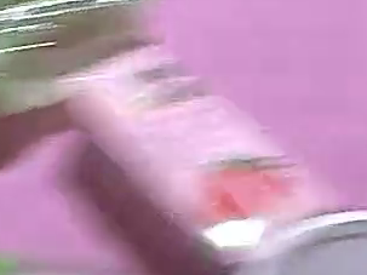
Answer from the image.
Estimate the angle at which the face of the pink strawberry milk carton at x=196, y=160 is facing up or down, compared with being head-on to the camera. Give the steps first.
Normal (right, down, forward): (0.00, -0.69, -0.73)
Result: up by 42°
